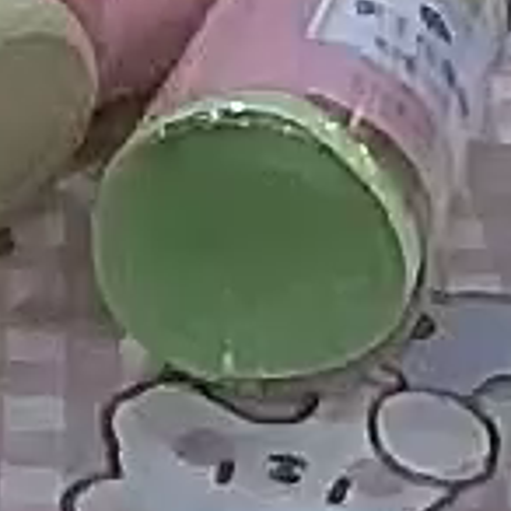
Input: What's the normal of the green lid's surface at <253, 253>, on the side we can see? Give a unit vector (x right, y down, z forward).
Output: (-0.23, 0.45, -0.86)
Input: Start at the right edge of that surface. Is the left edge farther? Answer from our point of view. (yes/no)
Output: Yes.
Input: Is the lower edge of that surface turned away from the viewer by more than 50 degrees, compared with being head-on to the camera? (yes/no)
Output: No.
